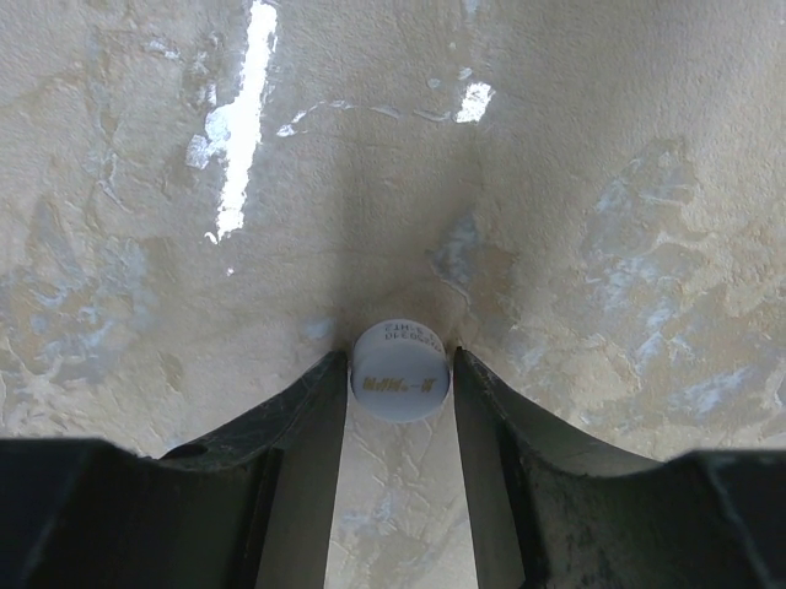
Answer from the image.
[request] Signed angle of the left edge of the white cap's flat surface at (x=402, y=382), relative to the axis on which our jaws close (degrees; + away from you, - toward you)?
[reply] -2
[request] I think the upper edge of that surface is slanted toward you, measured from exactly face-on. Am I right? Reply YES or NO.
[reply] YES
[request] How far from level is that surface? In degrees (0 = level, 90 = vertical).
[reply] 3°
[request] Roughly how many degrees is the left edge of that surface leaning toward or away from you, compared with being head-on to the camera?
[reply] Toward me by 3°
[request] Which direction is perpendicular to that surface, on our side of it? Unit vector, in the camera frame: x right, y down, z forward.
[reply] (0.02, 0.39, -0.92)
